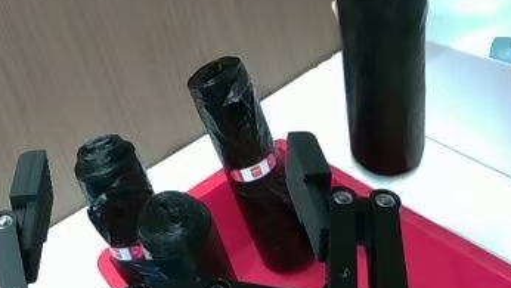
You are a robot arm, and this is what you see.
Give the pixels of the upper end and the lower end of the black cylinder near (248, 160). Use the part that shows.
(209, 62) and (292, 270)
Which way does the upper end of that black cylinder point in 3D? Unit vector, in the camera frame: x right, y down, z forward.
x=-0.31, y=-0.83, z=-0.47
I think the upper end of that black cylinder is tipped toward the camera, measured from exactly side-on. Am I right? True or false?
True
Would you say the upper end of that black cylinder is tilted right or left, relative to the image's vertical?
Left
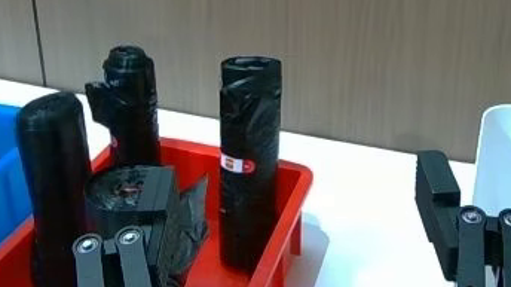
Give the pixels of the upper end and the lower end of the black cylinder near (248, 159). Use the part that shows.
(251, 56) and (245, 271)
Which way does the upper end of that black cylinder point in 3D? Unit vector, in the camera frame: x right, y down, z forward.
x=0.02, y=-0.91, z=-0.42
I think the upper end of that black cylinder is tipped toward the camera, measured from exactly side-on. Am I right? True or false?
True
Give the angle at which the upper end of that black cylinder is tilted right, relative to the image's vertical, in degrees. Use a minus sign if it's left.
1
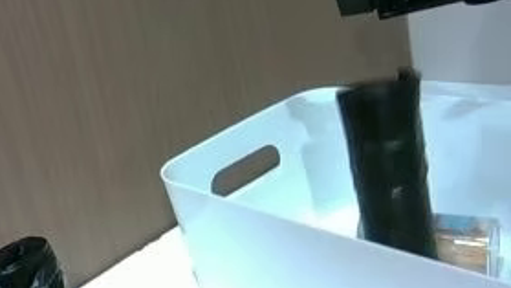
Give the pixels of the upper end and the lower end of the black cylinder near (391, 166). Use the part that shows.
(374, 75) and (407, 259)
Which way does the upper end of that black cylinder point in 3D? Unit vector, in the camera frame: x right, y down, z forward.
x=-0.19, y=-0.90, z=-0.39
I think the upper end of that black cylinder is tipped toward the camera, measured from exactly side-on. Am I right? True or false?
True
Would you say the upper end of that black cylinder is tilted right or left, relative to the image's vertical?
Left
